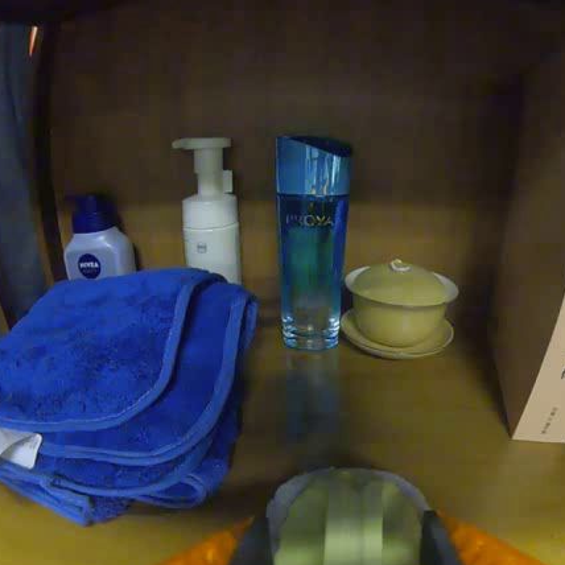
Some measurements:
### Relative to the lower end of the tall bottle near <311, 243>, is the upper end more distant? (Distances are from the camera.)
No

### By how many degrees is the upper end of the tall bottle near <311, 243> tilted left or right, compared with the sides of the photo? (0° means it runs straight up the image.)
0°

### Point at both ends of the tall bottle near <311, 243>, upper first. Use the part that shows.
<312, 136> and <311, 351>

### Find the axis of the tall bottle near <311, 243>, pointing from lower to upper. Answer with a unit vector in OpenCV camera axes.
x=-0.03, y=-0.91, z=-0.41

